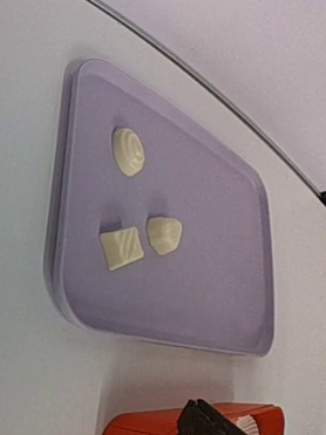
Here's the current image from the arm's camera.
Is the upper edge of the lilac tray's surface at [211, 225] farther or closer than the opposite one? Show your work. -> Normal (right, down, forward): (0.77, -0.24, -0.59)
Result: farther
